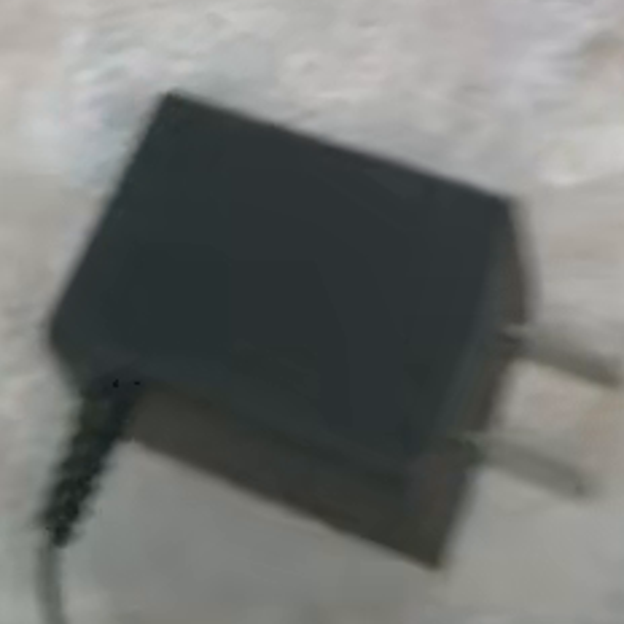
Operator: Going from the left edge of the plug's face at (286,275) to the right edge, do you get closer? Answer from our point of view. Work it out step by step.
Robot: Normal (right, down, forward): [-0.17, -0.44, -0.88]
Result: Yes.
